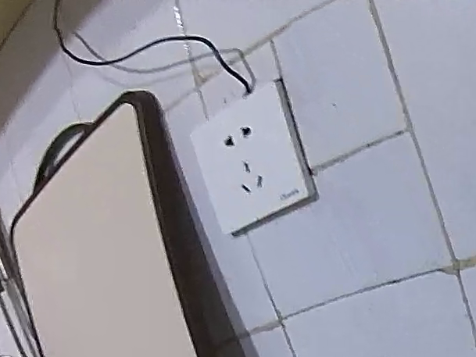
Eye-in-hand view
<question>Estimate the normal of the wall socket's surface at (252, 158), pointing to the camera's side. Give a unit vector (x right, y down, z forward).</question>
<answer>x=-0.65, y=0.15, z=-0.75</answer>
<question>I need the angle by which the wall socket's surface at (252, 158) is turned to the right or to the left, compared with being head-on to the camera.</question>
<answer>40 degrees to the left</answer>
